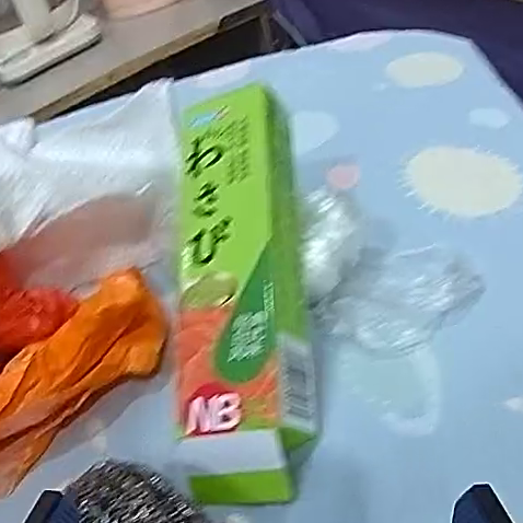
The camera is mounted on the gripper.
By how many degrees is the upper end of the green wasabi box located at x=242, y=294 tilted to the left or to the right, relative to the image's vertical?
1° left

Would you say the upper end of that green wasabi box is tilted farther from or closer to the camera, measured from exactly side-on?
Farther

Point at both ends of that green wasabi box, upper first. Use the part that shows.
x=239, y=83 and x=247, y=505

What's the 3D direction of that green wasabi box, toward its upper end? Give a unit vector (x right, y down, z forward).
[-0.03, -0.90, 0.44]

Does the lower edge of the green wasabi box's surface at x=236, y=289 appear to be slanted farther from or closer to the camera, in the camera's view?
Closer

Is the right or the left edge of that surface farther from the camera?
Left

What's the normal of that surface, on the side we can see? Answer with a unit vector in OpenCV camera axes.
[-0.38, -0.40, -0.83]

